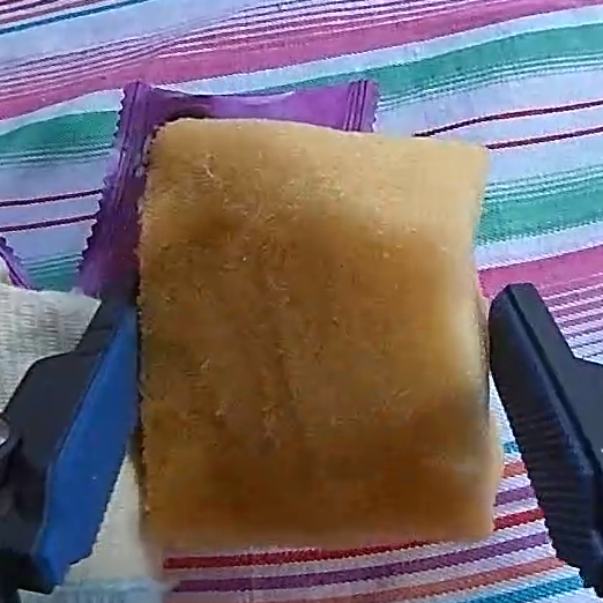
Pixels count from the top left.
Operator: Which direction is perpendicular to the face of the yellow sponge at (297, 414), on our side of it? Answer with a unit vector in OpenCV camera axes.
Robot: (-0.10, 0.18, -0.98)
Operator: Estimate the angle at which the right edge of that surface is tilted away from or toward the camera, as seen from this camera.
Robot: 6° toward
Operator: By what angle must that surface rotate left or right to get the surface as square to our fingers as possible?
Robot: Turn it 5° right
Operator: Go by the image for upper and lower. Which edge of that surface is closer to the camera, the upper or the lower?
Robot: Upper
